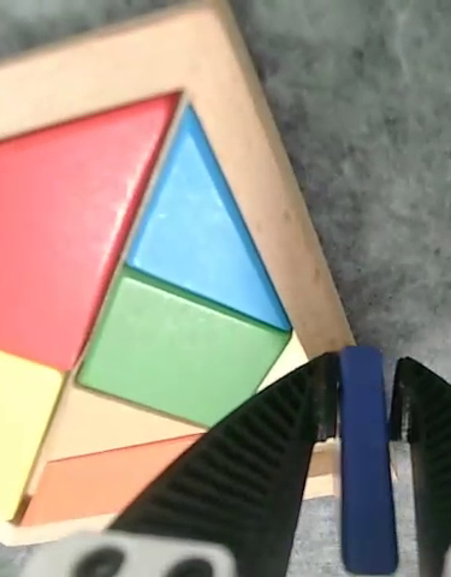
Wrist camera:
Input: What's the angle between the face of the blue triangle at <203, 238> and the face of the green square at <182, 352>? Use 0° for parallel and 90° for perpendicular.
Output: 3°.
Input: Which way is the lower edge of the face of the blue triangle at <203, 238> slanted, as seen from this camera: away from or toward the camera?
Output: Away from the camera.
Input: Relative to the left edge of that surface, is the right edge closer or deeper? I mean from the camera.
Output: Closer.
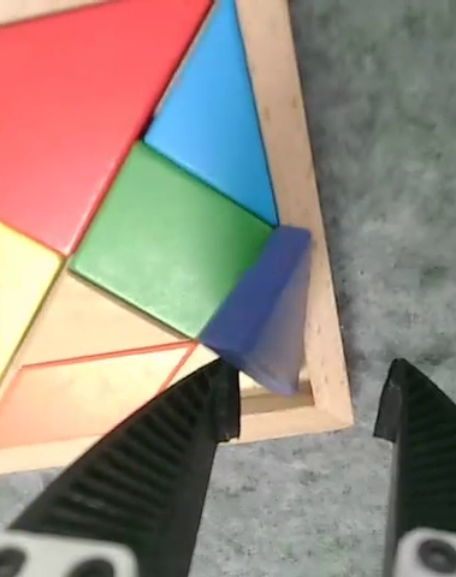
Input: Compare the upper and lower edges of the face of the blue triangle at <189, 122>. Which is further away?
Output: The lower edge.
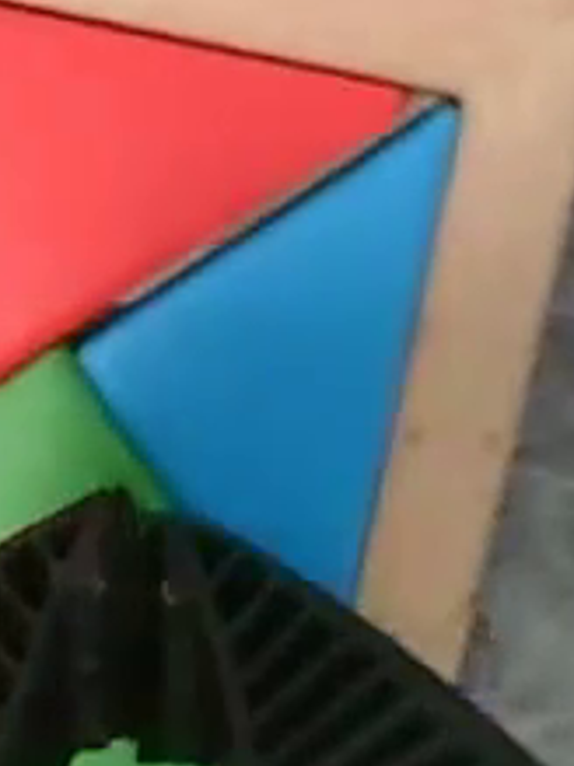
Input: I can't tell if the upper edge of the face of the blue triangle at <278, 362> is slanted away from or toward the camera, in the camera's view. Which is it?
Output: Toward the camera.
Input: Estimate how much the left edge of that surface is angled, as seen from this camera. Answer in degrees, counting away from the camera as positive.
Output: -3
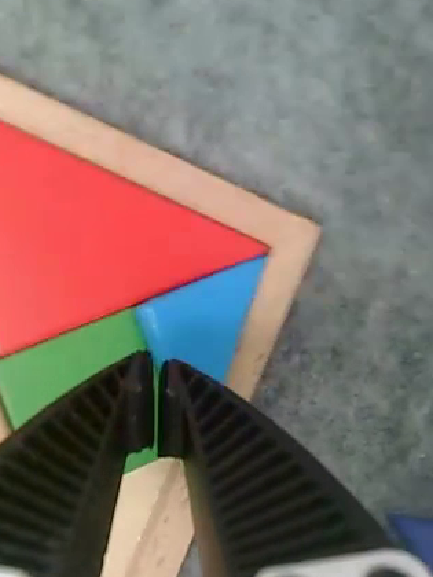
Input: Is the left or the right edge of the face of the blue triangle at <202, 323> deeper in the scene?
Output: The right edge.
